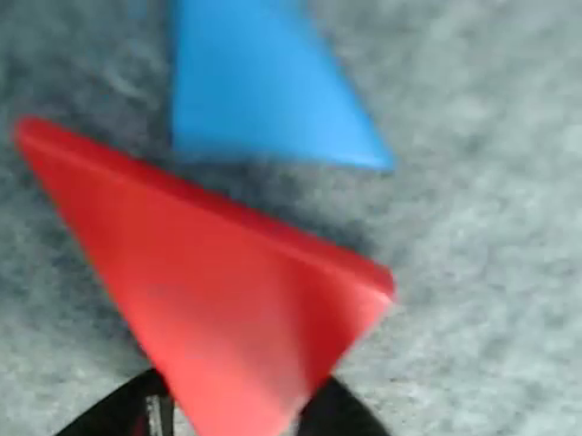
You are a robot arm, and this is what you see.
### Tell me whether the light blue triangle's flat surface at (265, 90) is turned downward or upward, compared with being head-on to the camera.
down

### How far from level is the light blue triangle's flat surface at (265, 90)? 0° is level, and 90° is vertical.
1 degree

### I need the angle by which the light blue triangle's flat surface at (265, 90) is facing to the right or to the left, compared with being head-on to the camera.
0 degrees

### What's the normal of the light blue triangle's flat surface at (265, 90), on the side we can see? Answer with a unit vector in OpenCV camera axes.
[0.04, 0.46, -0.89]

